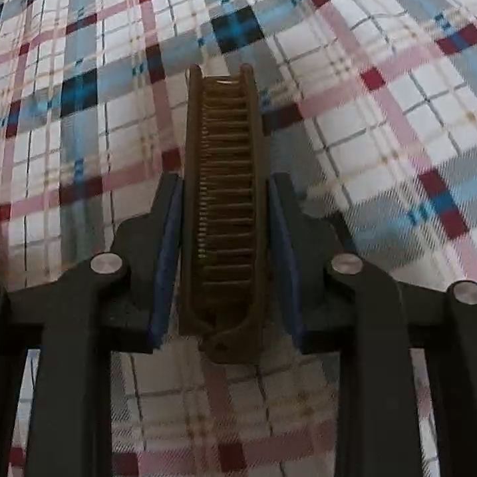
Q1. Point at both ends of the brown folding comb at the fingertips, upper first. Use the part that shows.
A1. (227, 67) and (220, 364)

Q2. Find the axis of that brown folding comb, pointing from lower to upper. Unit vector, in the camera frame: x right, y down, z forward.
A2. [0.01, -0.95, 0.31]

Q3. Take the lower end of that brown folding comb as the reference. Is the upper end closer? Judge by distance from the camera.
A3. no

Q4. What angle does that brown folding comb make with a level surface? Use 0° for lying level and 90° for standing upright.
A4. 2°

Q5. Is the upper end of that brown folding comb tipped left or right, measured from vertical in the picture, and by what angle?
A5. 1° right

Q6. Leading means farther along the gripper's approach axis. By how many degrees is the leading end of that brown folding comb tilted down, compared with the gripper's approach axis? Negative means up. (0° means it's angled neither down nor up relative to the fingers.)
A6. -35

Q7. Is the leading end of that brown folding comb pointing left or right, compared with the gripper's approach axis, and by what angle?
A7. 2° right

